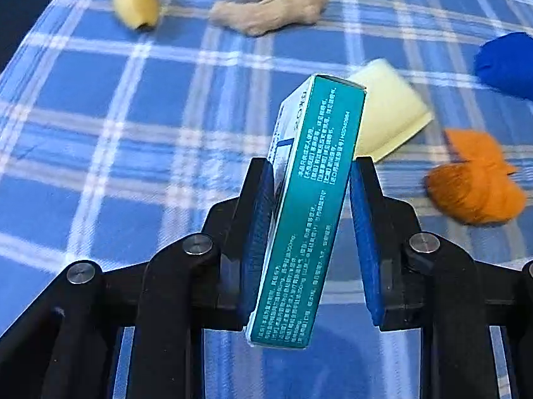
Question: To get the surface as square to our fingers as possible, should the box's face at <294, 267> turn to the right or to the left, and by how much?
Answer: turn it left by 14 degrees

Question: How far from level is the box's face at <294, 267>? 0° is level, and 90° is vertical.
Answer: 29 degrees

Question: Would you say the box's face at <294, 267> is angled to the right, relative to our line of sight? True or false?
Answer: true

